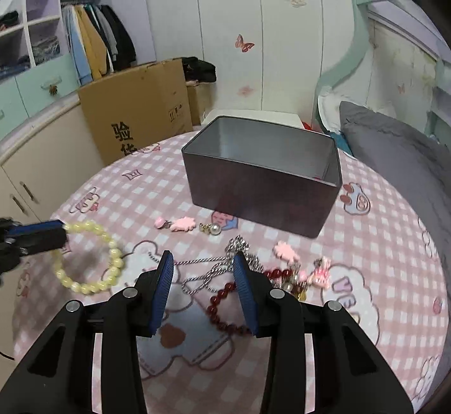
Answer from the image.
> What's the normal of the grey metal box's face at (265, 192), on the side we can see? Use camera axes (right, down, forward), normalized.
(-0.38, 0.68, -0.63)
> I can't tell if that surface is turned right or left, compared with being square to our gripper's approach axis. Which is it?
Left.
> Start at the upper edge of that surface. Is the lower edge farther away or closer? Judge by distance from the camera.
Farther away.
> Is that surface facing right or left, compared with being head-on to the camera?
Left.
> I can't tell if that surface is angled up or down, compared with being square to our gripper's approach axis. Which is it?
Down.
